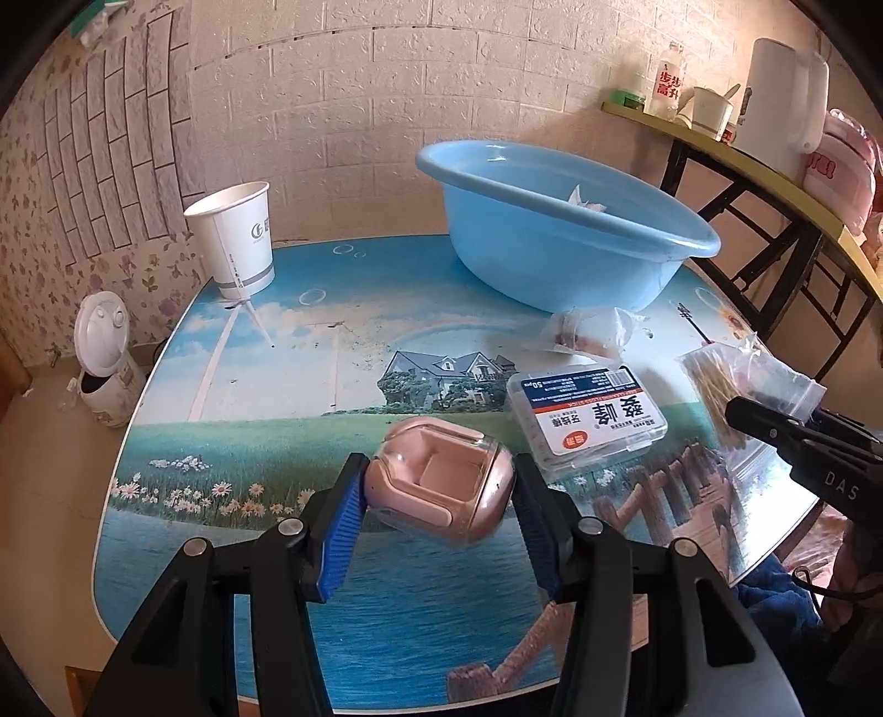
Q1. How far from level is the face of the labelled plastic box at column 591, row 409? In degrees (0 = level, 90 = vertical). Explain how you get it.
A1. Normal (right, down, forward): x=0.06, y=-0.71, z=-0.70
Up: x=0.06, y=-0.72, z=-0.69
Result: 0°

